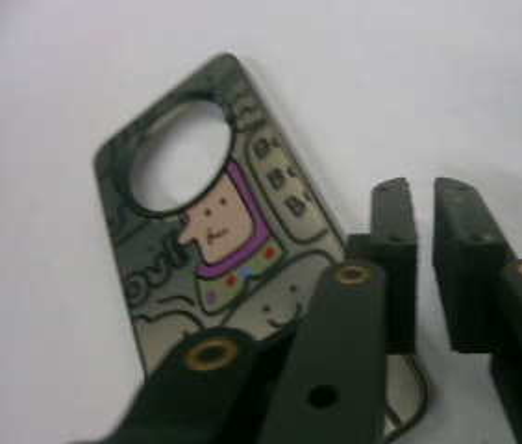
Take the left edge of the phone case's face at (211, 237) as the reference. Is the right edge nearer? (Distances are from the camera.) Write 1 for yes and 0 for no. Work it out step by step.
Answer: Normal (right, down, forward): (-0.57, -0.33, -0.75)
Result: 1
